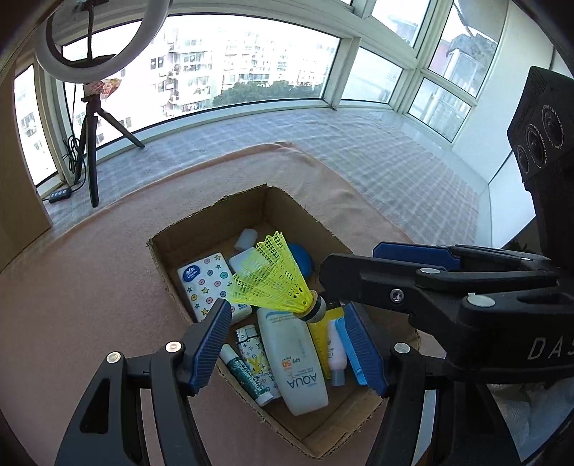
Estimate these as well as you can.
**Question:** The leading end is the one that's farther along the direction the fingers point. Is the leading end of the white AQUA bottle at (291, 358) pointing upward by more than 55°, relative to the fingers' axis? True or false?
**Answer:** false

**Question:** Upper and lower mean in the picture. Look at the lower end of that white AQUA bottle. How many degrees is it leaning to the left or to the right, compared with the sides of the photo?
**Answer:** right by 19°

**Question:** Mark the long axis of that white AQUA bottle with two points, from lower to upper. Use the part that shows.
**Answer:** (311, 411) and (273, 303)

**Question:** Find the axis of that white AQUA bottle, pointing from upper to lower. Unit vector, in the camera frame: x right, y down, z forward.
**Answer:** [0.31, 0.76, -0.57]

